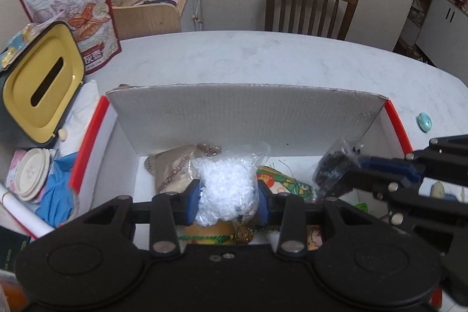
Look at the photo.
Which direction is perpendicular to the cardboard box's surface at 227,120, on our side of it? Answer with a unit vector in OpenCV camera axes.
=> x=0.02, y=0.83, z=-0.56
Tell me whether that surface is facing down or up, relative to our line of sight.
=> down
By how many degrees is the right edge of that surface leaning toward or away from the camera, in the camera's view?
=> 0°
